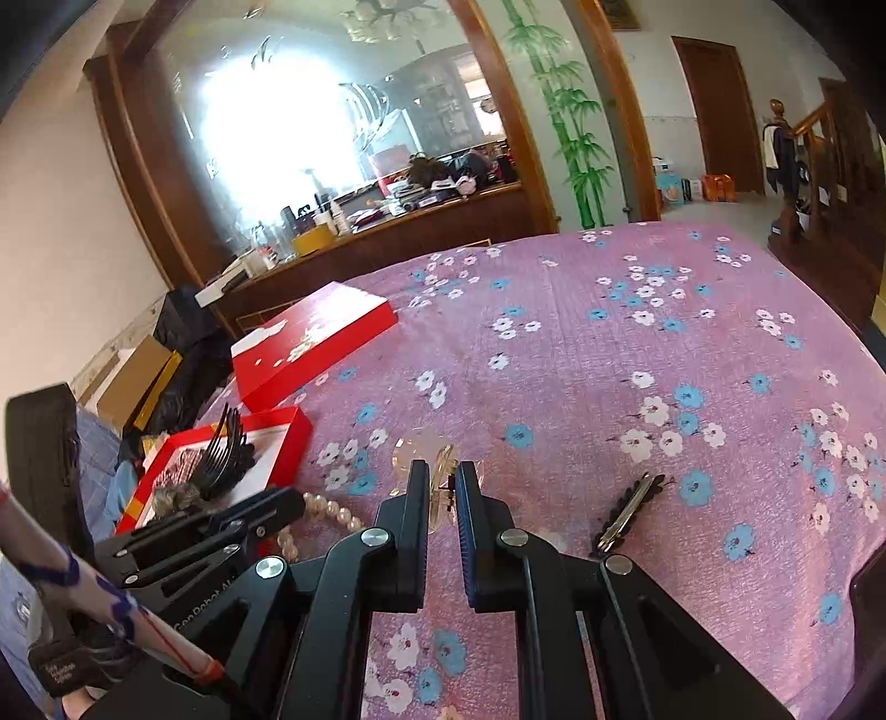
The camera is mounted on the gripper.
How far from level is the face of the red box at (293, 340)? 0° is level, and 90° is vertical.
3°.
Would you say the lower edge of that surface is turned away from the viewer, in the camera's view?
No.
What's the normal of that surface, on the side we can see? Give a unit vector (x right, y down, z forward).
x=-0.28, y=-0.78, z=-0.57
